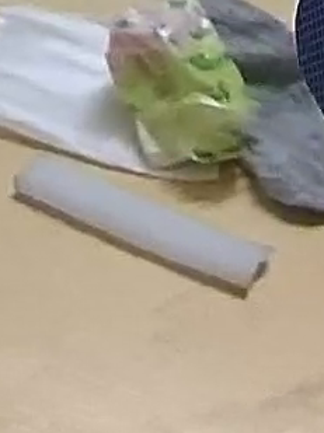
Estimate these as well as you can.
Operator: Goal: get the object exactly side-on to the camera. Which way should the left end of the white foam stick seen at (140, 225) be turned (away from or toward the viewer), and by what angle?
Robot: turn it 13° toward the viewer
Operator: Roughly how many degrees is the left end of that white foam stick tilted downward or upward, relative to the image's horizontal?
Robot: 24° upward
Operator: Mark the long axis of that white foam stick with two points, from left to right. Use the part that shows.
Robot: (21, 168) and (261, 276)
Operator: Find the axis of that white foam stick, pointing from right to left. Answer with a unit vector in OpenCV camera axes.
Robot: [-0.88, -0.43, 0.20]
